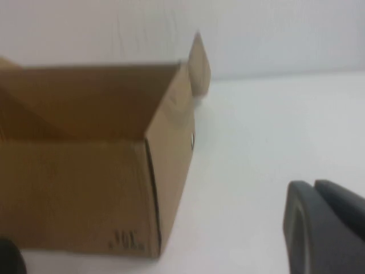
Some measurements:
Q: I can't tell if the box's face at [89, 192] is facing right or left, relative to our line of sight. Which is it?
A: left
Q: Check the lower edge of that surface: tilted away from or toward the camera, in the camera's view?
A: away
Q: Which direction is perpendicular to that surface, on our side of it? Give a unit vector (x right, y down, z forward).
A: [-0.20, 0.49, -0.85]
